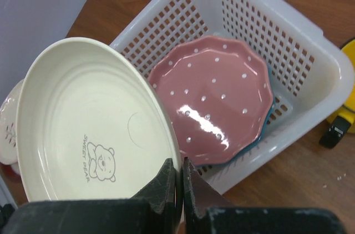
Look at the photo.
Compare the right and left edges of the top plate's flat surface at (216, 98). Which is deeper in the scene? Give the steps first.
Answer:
Normal (right, down, forward): x=-0.40, y=-0.29, z=-0.87
Result: The left edge
